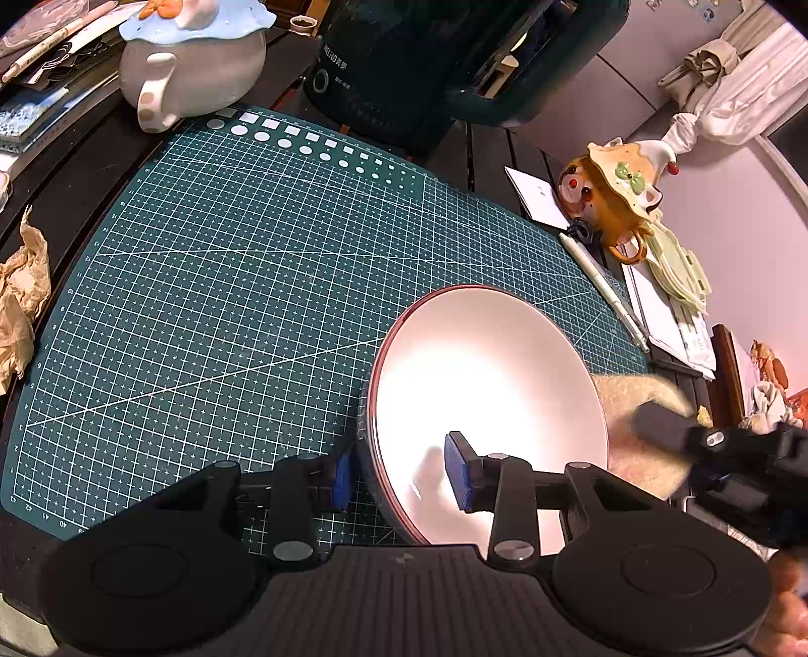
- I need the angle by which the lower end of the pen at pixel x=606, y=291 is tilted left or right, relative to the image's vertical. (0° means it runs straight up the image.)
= 36 degrees right
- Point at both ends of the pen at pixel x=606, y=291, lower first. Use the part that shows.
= x=648, y=353 and x=560, y=232
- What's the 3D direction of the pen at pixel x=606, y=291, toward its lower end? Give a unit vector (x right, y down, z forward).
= (0.64, 0.76, -0.07)
